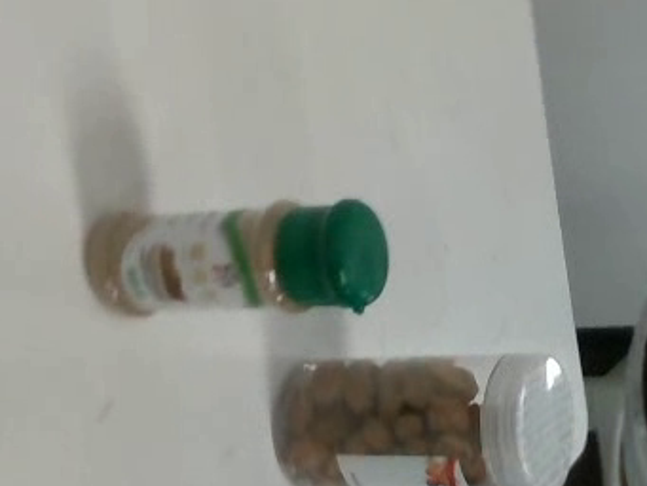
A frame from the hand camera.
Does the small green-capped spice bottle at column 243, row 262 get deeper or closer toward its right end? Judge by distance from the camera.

Closer

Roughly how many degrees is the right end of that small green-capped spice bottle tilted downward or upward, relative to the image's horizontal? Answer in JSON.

{"direction": "up", "degrees": 1}

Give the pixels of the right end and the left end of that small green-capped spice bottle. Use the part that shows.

column 388, row 259 and column 86, row 266

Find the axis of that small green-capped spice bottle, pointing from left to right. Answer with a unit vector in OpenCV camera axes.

(0.86, -0.05, -0.51)

